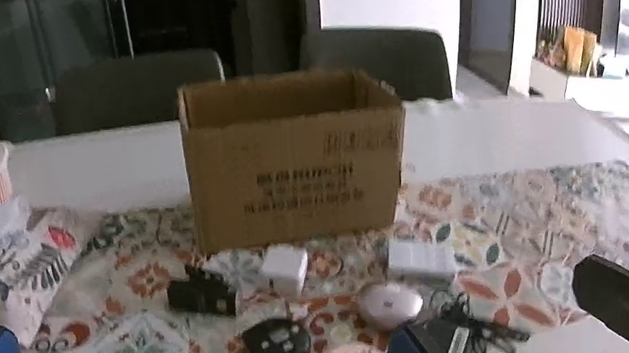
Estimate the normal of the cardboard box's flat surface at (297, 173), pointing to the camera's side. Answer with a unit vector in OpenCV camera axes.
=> [0.23, 0.50, -0.84]
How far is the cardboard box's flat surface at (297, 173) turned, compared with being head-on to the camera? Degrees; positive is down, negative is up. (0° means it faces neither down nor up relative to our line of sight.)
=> 30
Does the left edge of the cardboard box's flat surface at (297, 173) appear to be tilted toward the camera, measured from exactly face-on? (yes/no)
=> yes
